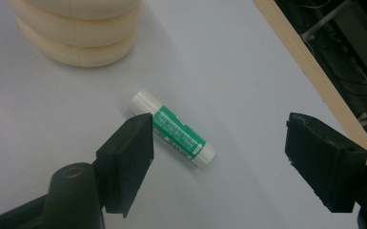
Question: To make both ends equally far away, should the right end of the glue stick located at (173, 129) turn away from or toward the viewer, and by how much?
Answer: Turn it 2° toward the viewer.

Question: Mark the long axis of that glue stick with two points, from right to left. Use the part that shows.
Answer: (209, 163) and (136, 94)

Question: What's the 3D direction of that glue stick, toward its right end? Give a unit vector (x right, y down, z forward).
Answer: x=0.72, y=0.69, z=0.02

